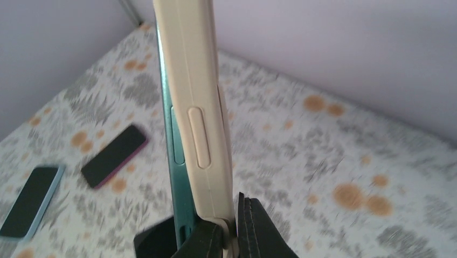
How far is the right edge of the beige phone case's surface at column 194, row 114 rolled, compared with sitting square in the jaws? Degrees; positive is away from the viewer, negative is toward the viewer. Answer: 7
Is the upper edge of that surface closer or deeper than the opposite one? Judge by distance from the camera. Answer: closer
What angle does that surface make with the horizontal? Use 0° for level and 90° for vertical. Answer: 56 degrees
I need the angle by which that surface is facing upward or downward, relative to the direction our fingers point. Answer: 4 degrees upward
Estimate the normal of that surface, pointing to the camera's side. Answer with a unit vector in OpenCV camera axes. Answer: (0.10, 0.36, -0.93)
